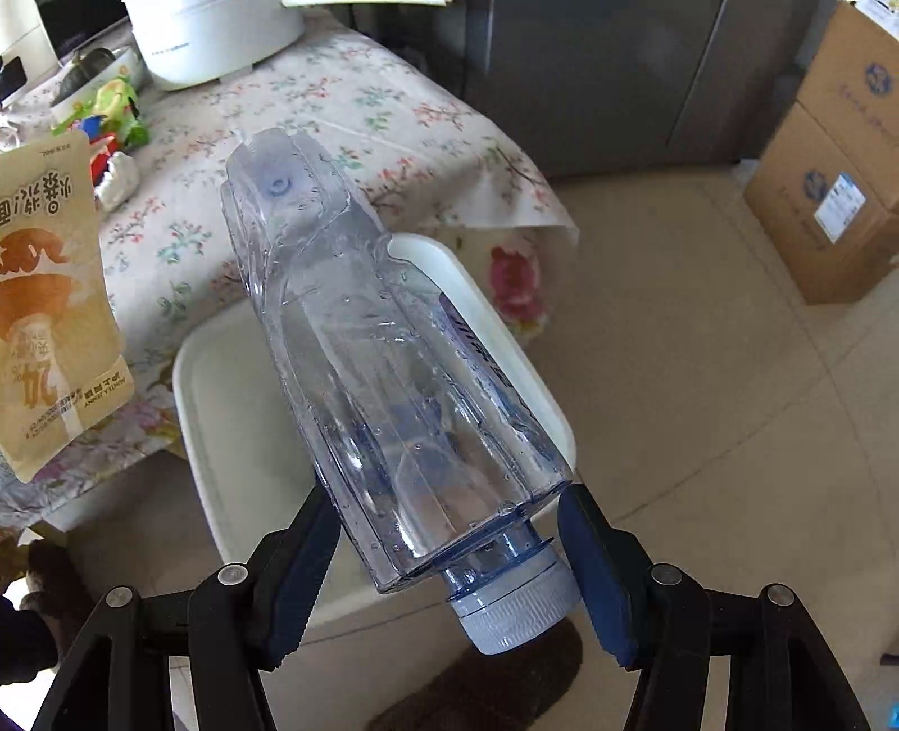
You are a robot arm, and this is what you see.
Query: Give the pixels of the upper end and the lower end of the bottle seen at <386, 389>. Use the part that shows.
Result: <254, 135> and <540, 633>
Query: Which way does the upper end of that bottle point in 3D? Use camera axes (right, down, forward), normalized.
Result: x=-0.52, y=-0.78, z=0.36
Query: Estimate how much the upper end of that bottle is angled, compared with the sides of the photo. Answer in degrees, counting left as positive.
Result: 30
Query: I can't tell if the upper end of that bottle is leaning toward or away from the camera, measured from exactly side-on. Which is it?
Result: Away.
